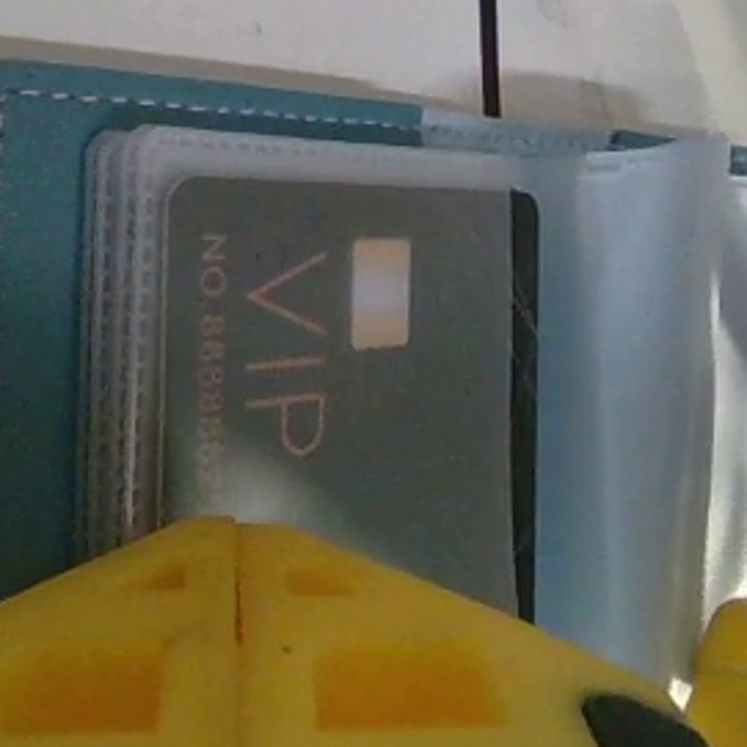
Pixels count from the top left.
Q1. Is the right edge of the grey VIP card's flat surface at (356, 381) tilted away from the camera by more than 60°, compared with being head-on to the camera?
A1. No

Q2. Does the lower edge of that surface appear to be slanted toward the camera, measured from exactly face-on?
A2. No

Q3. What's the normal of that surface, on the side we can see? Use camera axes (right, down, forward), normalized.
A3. [0.74, 0.12, -0.66]

